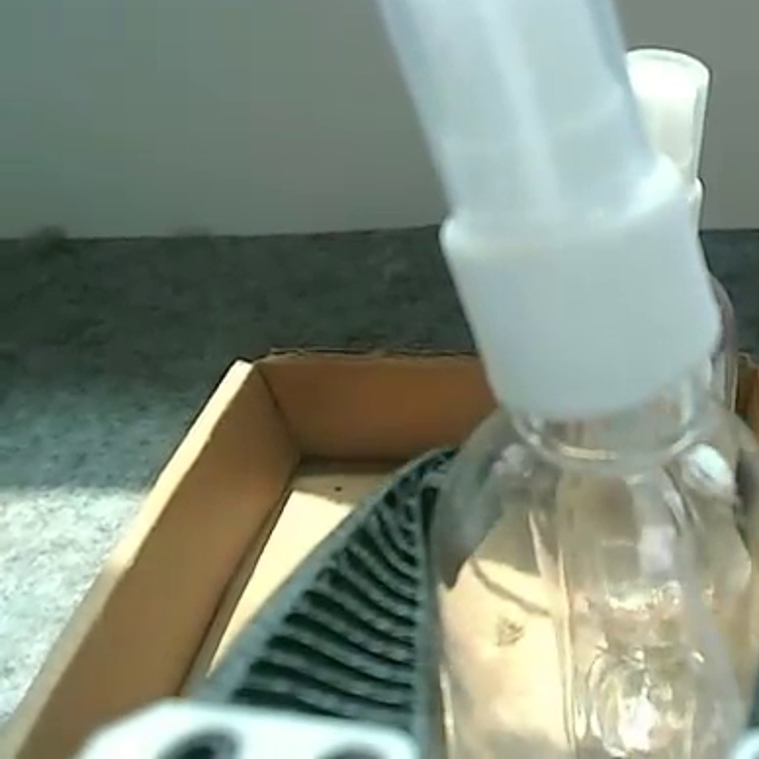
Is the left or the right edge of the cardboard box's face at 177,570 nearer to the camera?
Left
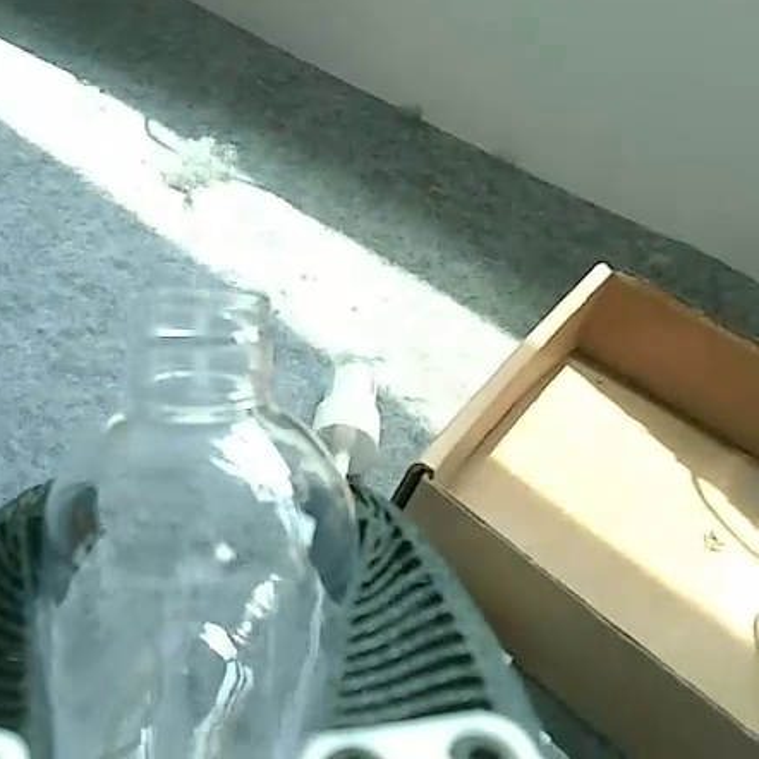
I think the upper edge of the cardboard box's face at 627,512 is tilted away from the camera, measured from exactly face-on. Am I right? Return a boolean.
True
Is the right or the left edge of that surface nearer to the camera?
Left
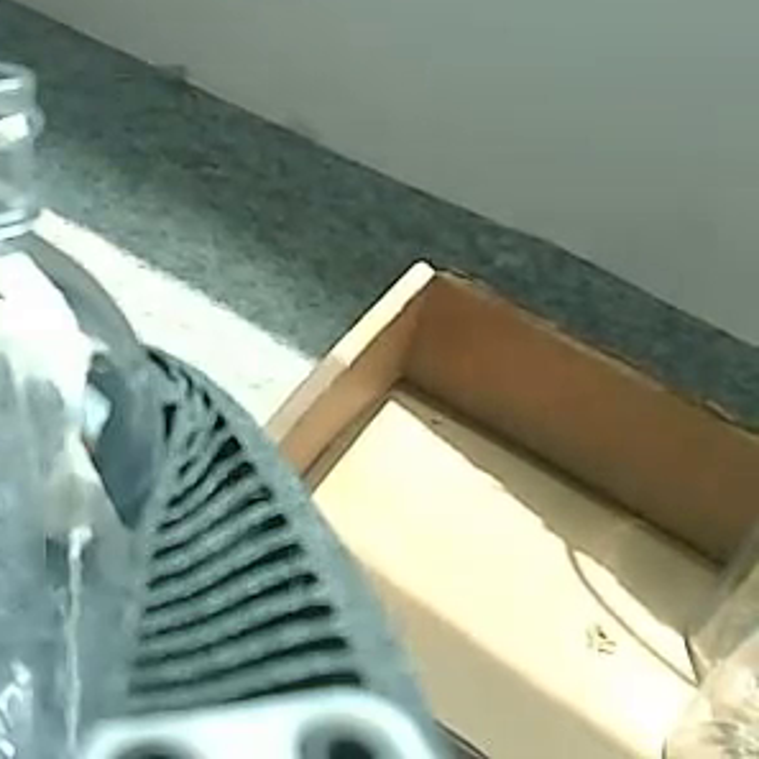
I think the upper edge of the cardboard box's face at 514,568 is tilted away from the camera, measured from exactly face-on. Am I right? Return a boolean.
True
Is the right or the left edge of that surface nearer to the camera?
Left
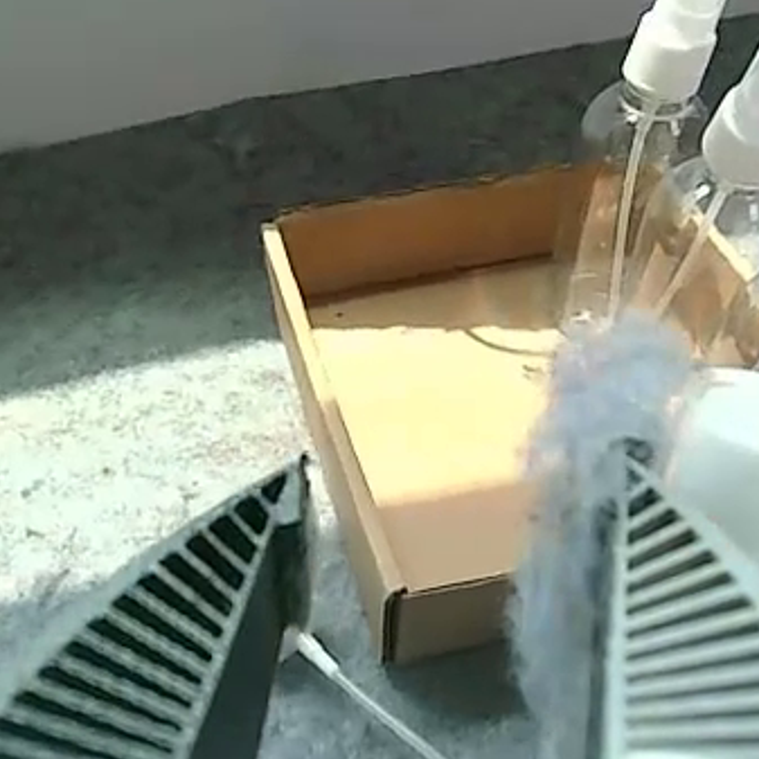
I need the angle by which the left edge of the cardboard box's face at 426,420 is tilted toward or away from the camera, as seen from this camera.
6 degrees toward
